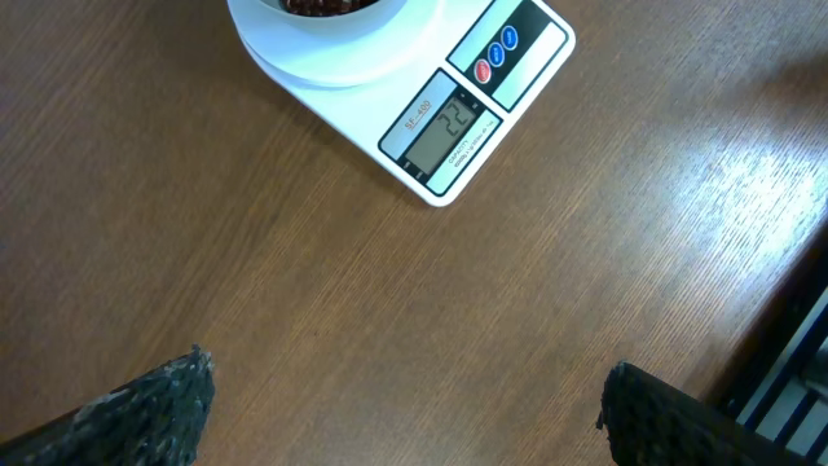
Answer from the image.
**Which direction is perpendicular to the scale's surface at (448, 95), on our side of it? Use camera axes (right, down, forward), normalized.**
[0.05, 0.03, -1.00]

